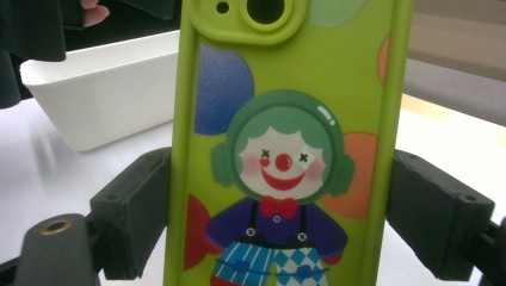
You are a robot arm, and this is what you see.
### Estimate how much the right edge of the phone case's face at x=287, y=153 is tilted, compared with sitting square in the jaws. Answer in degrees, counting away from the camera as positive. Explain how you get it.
Normal (right, down, forward): (-0.02, 0.10, -0.99)
Line between the fingertips: (1.00, 0.01, 0.01)
Result: -2

